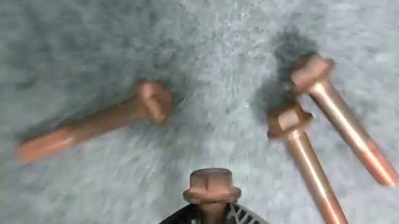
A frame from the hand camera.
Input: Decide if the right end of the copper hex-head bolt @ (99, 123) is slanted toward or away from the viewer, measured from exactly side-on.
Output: toward the viewer
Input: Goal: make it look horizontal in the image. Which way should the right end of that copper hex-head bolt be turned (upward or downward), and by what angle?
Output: turn it downward by 22°
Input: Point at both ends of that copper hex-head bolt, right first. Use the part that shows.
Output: (171, 93) and (17, 157)
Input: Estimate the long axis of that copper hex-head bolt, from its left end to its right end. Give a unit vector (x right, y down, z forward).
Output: (0.91, -0.36, -0.23)
